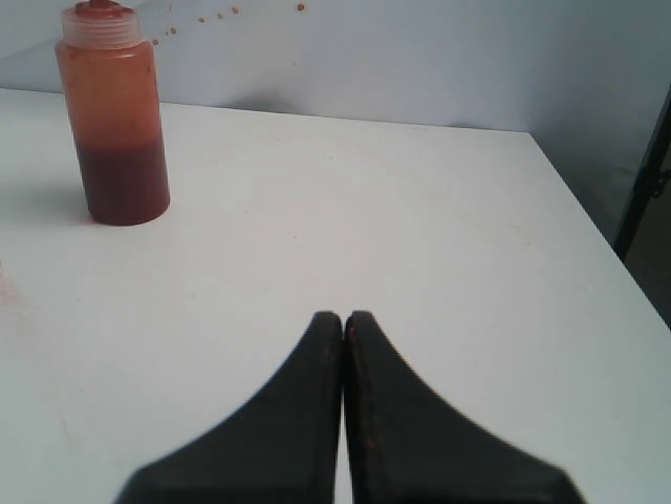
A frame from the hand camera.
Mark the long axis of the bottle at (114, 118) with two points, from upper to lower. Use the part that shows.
(96, 0) and (131, 224)
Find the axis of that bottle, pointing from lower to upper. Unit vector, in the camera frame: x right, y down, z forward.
x=0.08, y=-0.81, z=-0.58
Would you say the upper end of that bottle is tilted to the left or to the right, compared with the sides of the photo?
To the left
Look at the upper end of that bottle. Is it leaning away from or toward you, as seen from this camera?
Toward me
